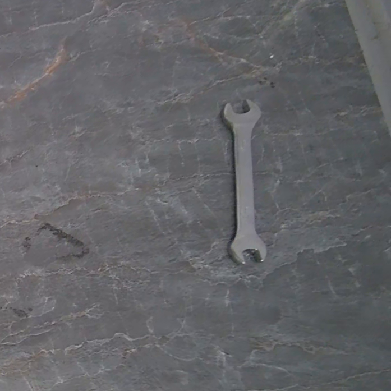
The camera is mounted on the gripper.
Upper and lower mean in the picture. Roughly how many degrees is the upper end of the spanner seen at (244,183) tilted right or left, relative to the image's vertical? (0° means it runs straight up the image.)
2° left
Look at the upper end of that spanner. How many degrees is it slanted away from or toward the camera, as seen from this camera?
34° away
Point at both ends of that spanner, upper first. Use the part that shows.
(241,99) and (246,263)
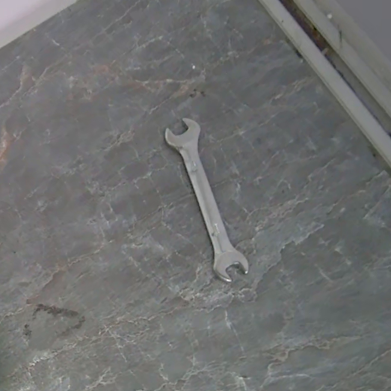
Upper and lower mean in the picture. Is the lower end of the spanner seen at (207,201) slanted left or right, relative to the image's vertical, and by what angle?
19° right
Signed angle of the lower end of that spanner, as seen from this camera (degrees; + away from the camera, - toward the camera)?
-28
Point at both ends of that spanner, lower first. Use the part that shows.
(234,280) and (178,121)
